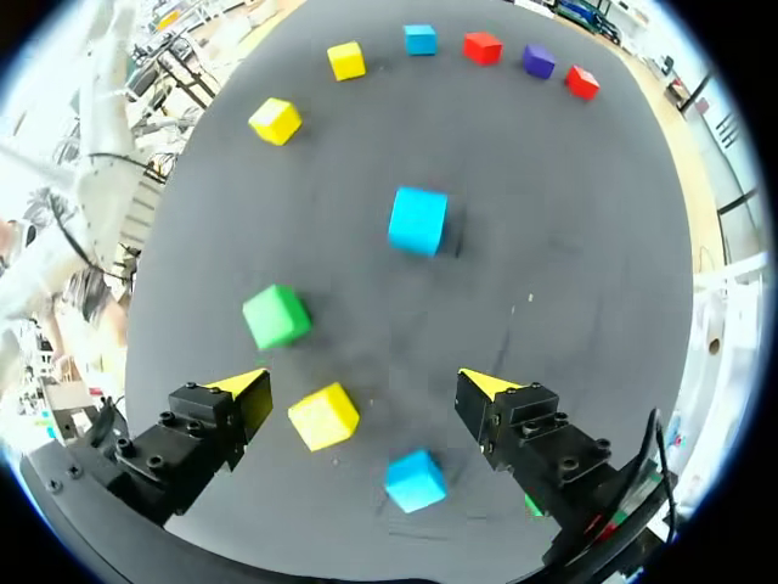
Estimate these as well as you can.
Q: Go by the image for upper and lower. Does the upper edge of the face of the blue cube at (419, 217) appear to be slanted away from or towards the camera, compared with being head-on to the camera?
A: away
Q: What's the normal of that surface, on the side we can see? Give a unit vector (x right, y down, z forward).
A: (-0.08, -0.08, -0.99)
